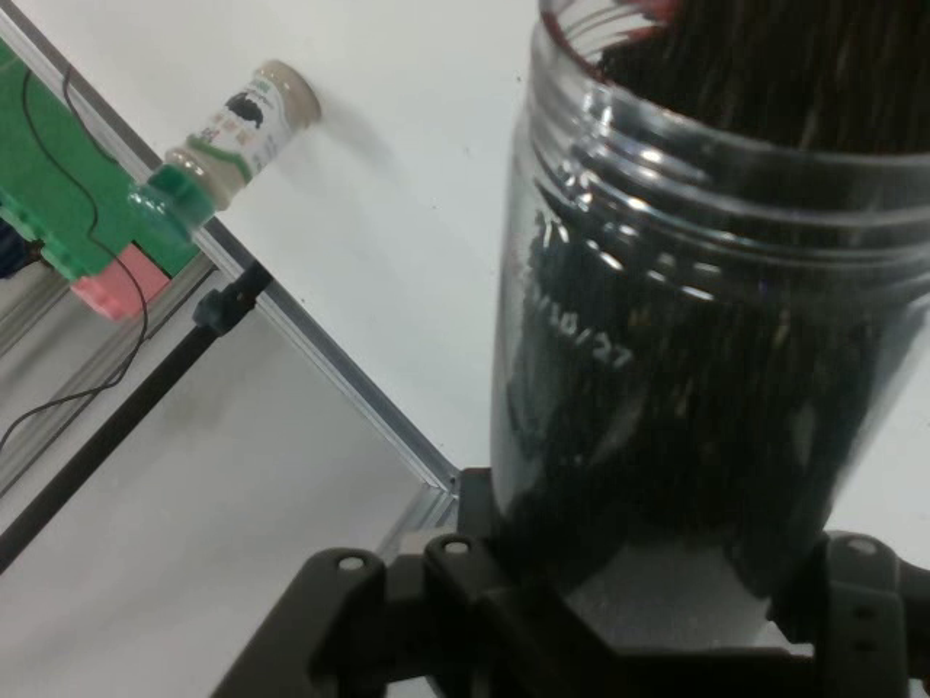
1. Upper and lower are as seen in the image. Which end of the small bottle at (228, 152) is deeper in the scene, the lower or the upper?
Upper.
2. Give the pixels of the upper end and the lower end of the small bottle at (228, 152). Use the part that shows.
(301, 77) and (153, 226)
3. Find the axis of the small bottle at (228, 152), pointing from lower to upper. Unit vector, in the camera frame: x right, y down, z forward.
[0.56, -0.74, 0.36]
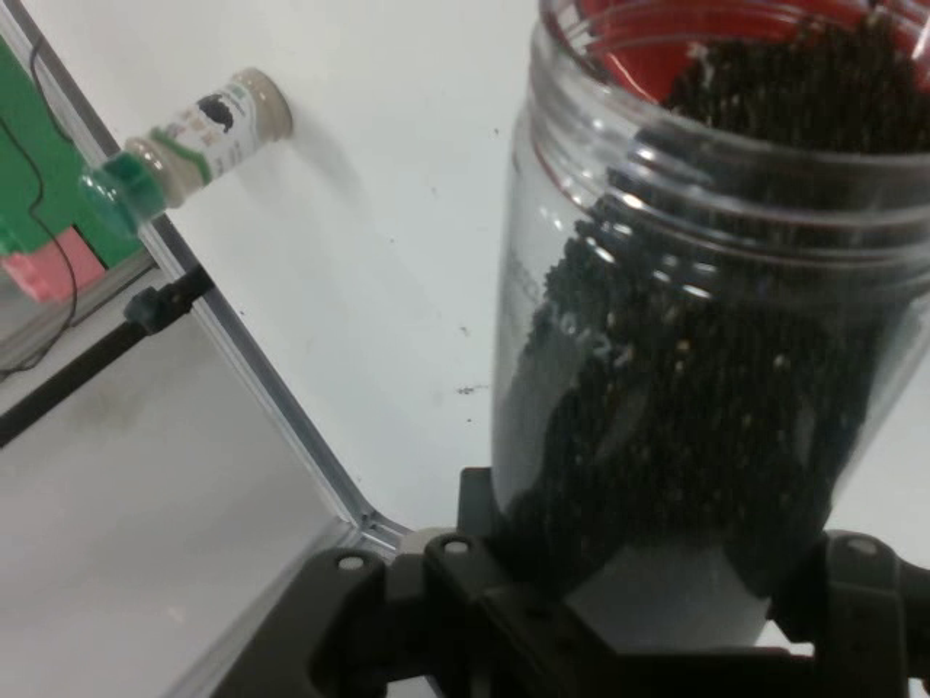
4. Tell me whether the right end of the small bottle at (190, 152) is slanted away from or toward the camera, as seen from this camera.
Away.
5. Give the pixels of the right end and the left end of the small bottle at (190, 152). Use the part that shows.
(278, 89) and (100, 217)
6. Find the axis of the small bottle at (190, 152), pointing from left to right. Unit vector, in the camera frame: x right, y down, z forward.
[0.62, -0.65, 0.43]
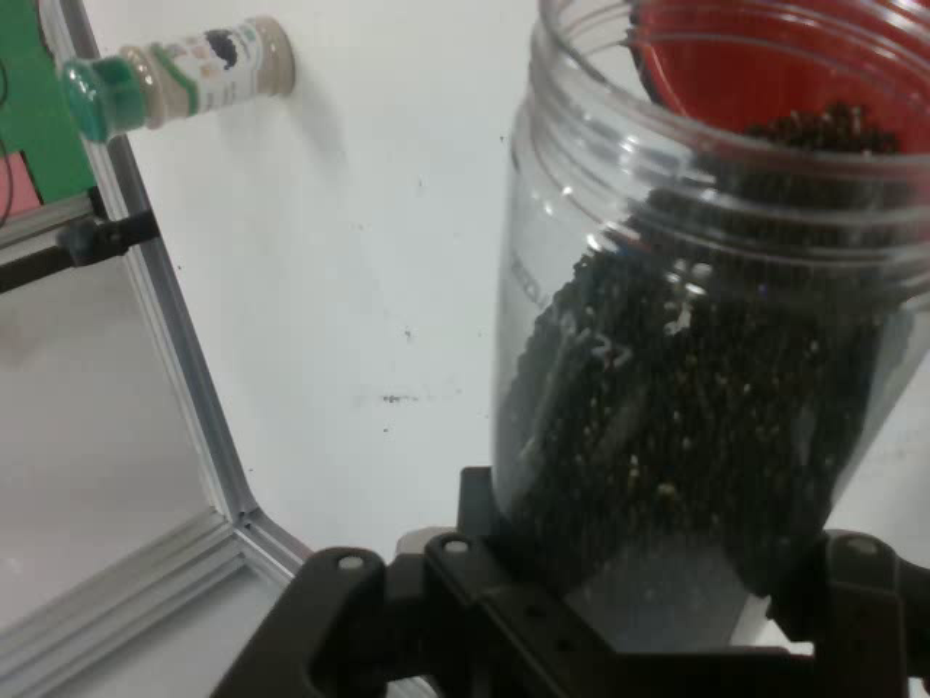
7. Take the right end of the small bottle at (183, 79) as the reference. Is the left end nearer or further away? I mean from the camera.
Nearer.
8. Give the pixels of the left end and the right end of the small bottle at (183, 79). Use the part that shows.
(70, 109) and (291, 49)
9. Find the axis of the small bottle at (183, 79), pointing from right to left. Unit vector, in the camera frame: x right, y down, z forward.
[-0.73, 0.41, -0.54]
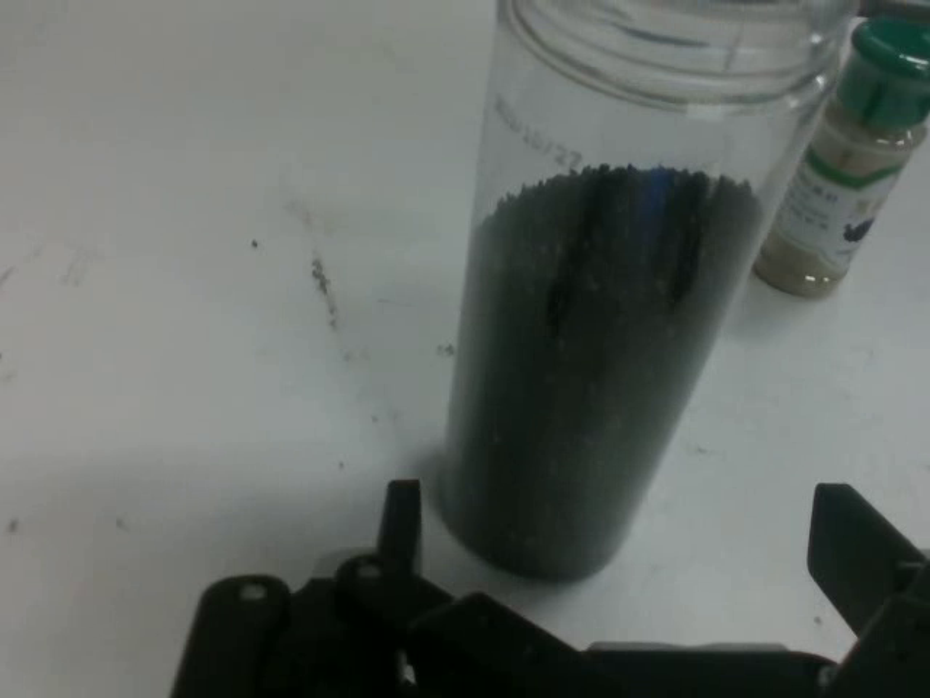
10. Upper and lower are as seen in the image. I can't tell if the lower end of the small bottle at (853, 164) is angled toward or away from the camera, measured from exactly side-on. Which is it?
Away.
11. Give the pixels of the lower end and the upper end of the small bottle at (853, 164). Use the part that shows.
(794, 294) and (915, 22)
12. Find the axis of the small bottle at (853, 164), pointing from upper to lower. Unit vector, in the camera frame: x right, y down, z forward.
[-0.08, 0.71, 0.70]
